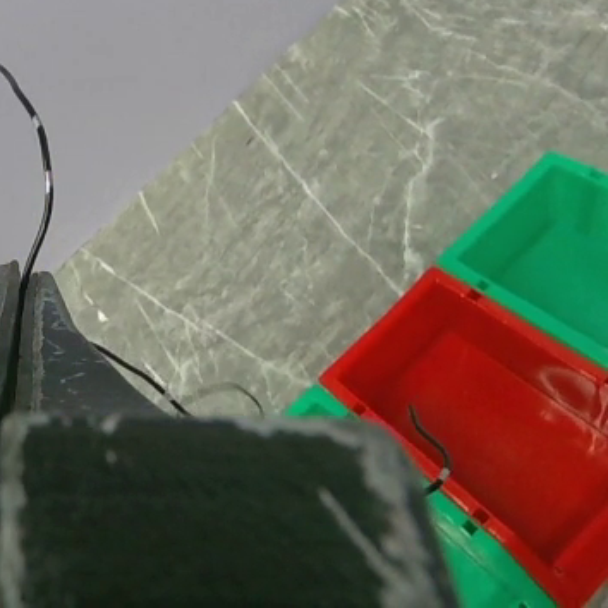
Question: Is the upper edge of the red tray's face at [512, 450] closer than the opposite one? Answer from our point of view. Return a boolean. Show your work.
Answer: Normal (right, down, forward): [-0.20, -0.40, -0.90]
Result: false

